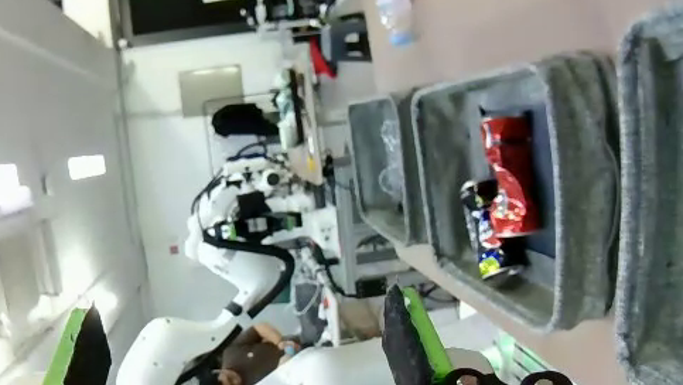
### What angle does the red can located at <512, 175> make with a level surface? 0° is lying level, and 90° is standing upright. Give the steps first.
Ends: lower <517, 236>; upper <505, 115>
Axis, upper to lower (right, down, forward): x=0.09, y=1.00, z=-0.03
Up: x=-0.97, y=0.09, z=-0.21
Result: 0 deg

